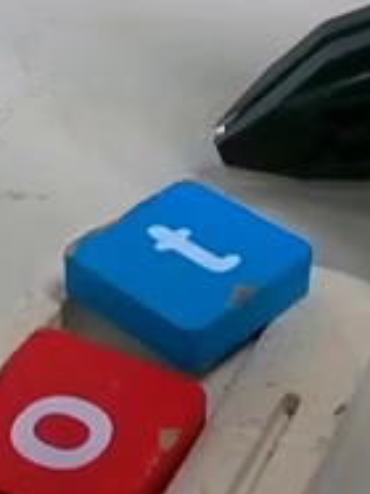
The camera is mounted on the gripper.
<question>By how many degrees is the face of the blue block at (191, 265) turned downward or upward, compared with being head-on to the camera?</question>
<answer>up by 46 degrees</answer>
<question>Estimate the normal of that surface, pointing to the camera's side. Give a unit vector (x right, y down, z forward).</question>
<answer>(0.01, -0.73, -0.69)</answer>
